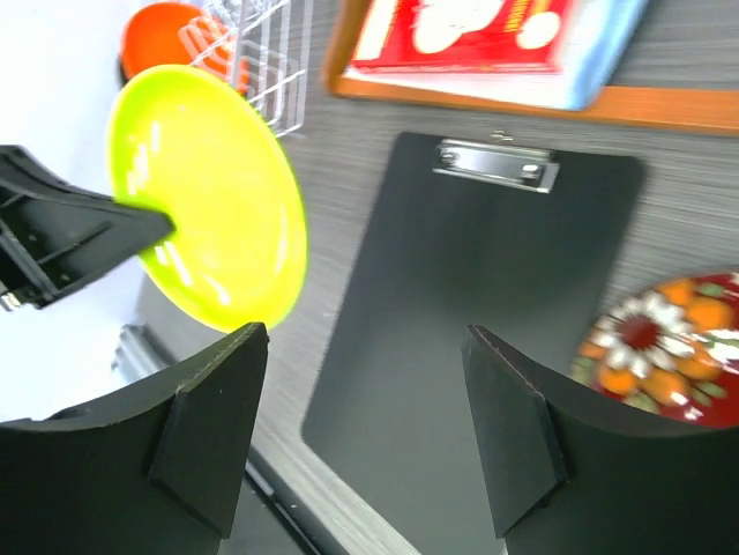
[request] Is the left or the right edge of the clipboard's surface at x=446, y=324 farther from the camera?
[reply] left
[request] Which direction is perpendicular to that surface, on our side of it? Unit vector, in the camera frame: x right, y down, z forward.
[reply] x=-0.69, y=-0.12, z=-0.72
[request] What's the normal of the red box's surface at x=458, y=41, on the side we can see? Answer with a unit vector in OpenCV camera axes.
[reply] x=-0.70, y=-0.10, z=-0.71
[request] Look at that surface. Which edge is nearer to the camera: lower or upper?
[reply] lower
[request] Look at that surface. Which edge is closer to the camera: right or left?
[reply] right
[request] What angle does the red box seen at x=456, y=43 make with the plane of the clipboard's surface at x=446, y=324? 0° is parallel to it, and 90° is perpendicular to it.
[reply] 1 degree
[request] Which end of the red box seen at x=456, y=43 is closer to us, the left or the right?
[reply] right
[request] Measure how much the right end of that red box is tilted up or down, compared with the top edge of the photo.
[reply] up by 1 degree
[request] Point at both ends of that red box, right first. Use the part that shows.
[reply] x=569, y=41 and x=352, y=45
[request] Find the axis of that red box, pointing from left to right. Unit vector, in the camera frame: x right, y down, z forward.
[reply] x=0.64, y=0.34, z=-0.69
